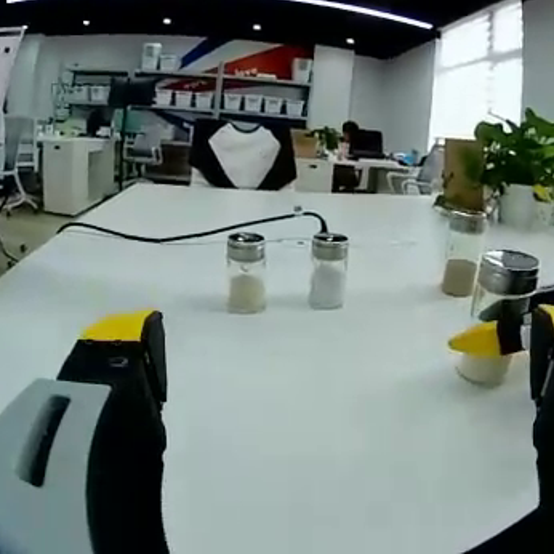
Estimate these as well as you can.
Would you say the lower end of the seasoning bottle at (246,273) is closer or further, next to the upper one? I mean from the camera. further
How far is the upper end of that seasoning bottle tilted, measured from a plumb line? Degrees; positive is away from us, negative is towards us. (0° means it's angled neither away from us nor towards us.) 2
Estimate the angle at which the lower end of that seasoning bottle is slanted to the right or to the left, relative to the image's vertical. 2 degrees to the right
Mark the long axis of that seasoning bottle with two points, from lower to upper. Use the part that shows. (248,313) and (245,233)
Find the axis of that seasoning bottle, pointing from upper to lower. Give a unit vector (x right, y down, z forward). x=-0.01, y=0.92, z=0.38
